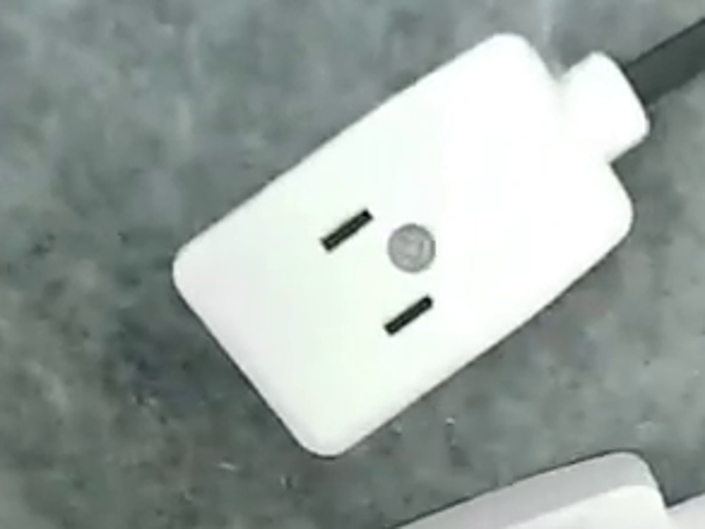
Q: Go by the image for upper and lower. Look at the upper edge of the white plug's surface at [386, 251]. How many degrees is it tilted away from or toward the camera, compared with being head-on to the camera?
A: 2 degrees toward the camera
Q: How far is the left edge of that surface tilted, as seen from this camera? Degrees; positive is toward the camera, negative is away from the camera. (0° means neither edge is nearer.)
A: -2
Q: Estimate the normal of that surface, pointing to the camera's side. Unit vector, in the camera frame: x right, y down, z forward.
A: x=-0.06, y=0.05, z=-1.00
